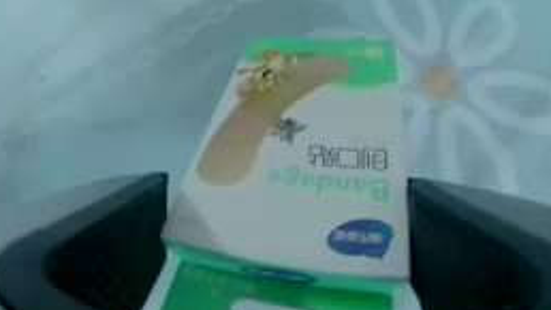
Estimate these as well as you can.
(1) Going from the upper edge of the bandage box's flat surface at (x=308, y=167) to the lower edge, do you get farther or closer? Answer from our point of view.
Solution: Closer
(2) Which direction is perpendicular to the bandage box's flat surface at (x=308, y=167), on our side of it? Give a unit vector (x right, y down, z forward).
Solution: x=-0.12, y=-0.55, z=-0.83
